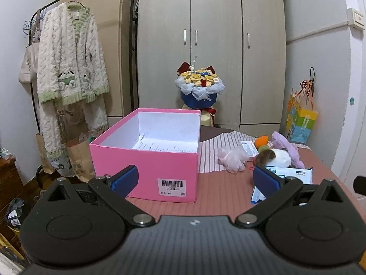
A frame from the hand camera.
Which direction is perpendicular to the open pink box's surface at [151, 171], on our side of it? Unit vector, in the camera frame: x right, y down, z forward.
(-0.11, 0.39, -0.91)
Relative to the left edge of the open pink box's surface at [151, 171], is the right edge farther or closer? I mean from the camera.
closer
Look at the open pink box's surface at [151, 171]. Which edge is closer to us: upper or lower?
the upper edge
